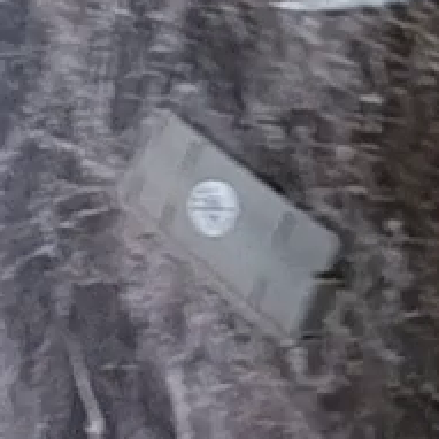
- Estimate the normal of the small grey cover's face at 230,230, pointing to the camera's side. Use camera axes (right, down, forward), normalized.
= x=-0.67, y=0.02, z=-0.74
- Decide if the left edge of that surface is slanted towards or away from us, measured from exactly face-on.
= away from us
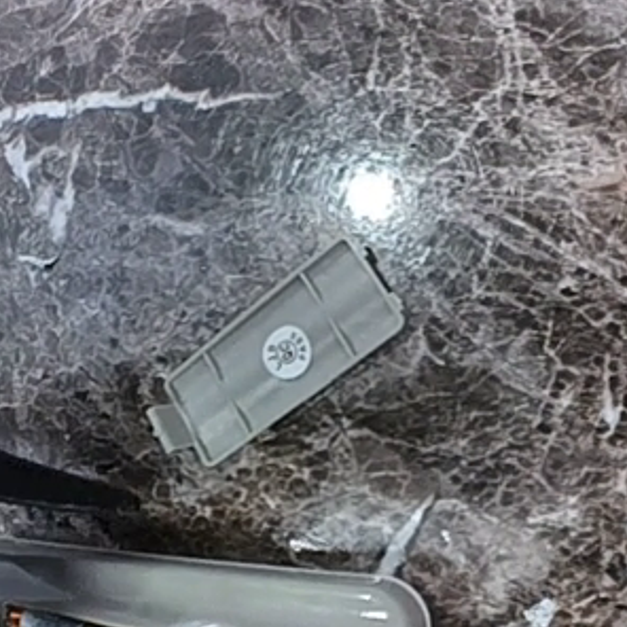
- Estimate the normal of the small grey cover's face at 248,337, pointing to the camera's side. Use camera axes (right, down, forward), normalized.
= x=-0.45, y=-0.13, z=-0.88
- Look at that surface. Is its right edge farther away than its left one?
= no
